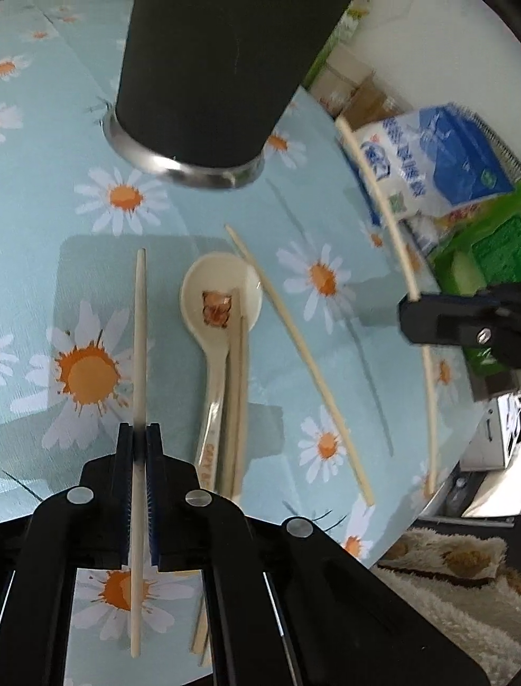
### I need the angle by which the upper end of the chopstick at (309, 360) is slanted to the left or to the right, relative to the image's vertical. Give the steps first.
Ends: upper (226, 224); lower (370, 506)
Result: 27 deg to the left.

